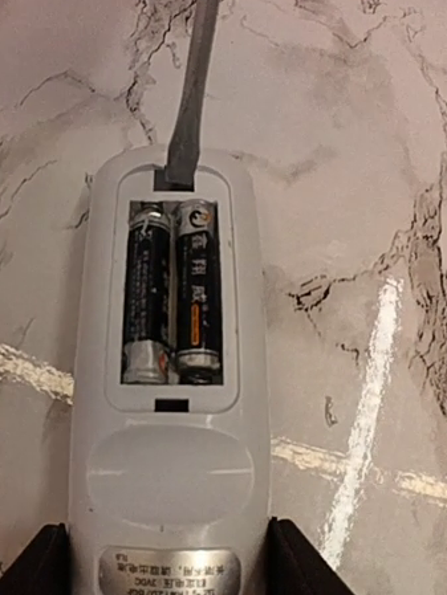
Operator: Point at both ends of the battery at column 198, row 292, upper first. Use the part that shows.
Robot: column 194, row 200 and column 200, row 383
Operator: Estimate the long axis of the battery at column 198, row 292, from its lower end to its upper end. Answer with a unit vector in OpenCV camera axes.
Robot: [-0.05, -0.91, 0.41]
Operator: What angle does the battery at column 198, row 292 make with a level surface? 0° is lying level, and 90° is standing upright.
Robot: 7°
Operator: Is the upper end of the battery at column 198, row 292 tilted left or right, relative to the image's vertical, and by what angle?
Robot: 2° left
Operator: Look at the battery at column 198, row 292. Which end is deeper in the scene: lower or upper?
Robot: the upper end
